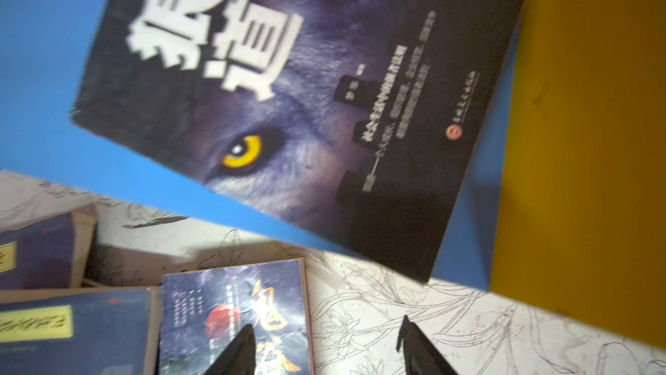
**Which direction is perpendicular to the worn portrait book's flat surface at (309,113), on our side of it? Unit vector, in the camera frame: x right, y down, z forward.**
[-0.10, -0.18, -0.98]

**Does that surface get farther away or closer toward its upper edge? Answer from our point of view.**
farther away

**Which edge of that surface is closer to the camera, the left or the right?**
right

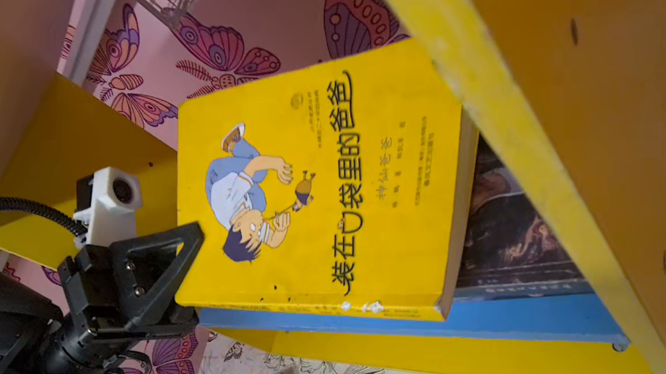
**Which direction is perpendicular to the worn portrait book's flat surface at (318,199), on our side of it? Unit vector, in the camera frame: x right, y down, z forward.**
[-0.53, -0.24, -0.81]

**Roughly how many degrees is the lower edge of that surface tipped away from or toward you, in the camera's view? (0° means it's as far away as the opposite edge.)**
15 degrees toward

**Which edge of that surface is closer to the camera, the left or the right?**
right

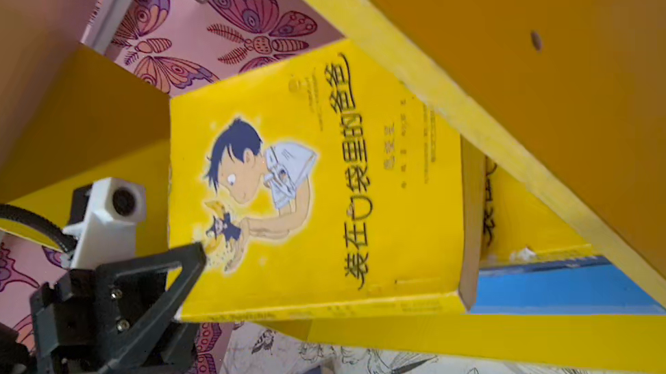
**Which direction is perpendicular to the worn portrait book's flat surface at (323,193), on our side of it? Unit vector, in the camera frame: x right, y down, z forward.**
[-0.61, -0.17, -0.77]

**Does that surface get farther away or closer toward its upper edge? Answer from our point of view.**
farther away

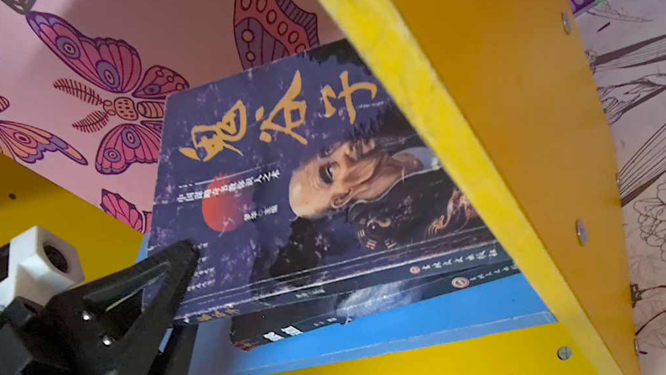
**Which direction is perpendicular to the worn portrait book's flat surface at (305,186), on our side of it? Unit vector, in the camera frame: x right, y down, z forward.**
[-0.45, -0.49, -0.75]

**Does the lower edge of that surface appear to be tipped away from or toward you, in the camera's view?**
toward

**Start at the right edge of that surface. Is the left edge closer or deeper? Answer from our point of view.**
deeper

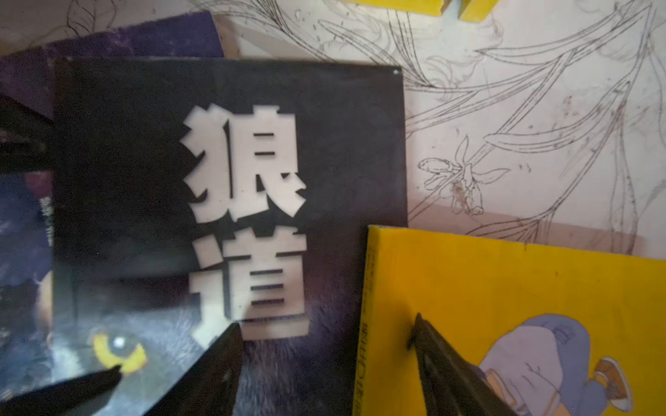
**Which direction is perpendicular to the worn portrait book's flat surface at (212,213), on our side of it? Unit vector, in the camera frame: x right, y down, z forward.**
[0.14, -0.02, -0.99]

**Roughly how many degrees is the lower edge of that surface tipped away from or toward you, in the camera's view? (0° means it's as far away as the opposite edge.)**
0 degrees

